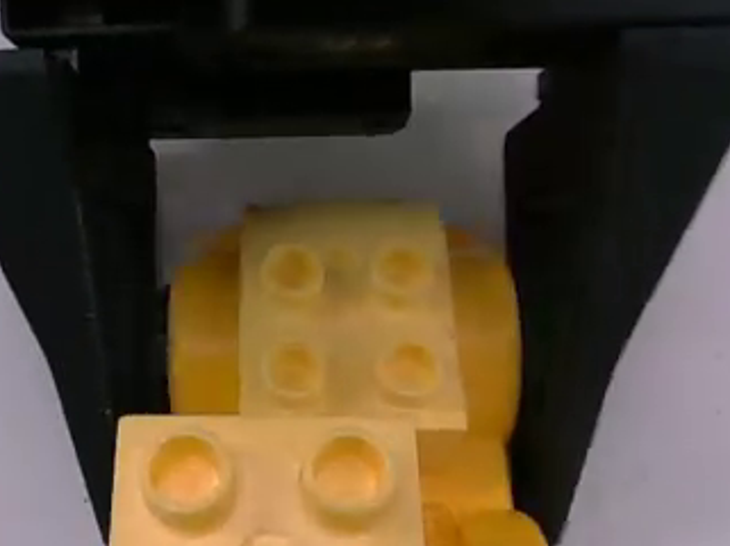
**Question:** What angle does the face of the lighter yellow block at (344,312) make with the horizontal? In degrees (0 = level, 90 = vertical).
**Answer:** 7°

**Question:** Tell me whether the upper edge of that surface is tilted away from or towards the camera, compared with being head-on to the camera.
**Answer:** away from the camera

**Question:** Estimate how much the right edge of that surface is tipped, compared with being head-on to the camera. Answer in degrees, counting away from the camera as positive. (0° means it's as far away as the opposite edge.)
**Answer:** 5

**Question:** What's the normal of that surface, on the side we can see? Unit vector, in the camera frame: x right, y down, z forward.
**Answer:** [0.11, -0.41, -0.90]

